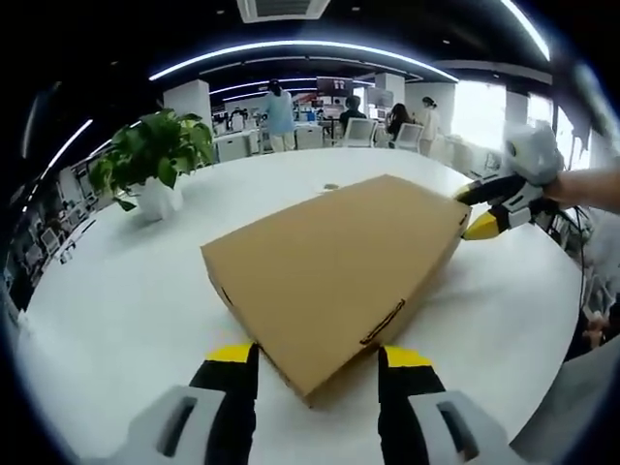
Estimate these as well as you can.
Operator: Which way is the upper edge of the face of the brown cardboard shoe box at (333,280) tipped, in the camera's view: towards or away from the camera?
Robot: away
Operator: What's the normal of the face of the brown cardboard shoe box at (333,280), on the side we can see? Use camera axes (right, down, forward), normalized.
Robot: x=-0.05, y=-0.82, z=-0.57
